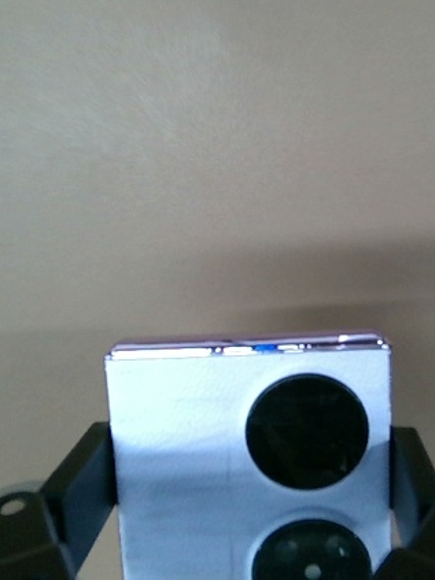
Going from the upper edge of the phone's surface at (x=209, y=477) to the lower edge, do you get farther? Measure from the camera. Yes
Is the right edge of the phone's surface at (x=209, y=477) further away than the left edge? No
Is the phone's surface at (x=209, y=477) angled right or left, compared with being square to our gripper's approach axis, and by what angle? 3° left
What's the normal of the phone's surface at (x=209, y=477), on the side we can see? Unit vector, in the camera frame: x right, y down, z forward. x=-0.18, y=0.17, z=-0.97
